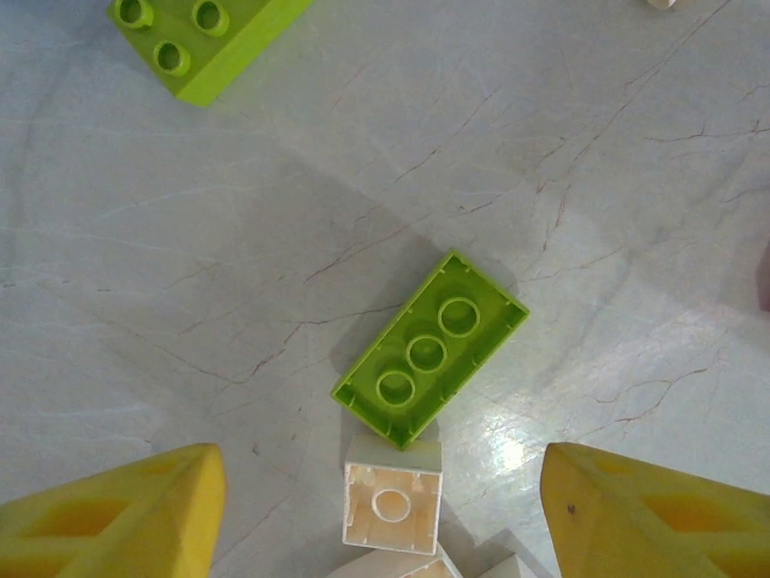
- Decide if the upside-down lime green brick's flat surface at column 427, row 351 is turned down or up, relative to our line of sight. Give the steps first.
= Normal (right, down, forward): [-0.07, 0.25, -0.97]
Result: Down.
